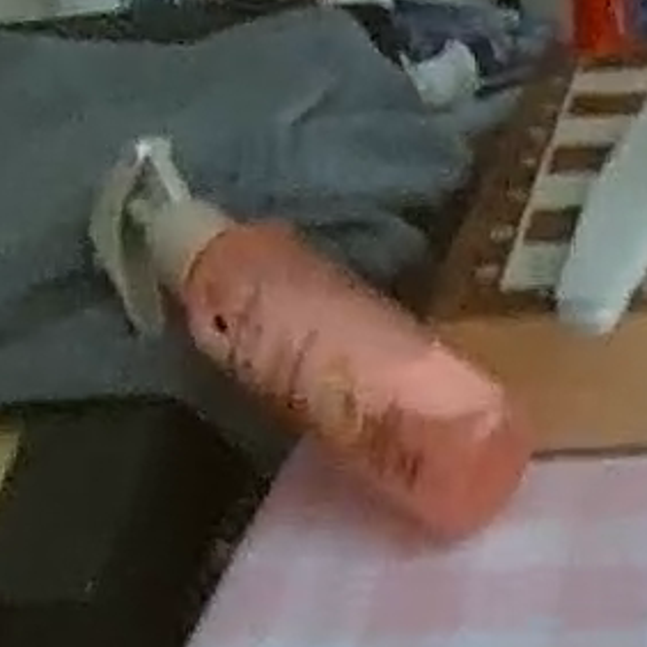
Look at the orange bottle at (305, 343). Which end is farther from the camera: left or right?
Left.
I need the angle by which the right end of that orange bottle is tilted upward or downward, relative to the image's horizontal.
37 degrees down.
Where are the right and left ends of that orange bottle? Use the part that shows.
(512, 495) and (105, 187)
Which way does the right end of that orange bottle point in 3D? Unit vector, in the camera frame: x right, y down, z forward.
[0.69, 0.48, -0.54]
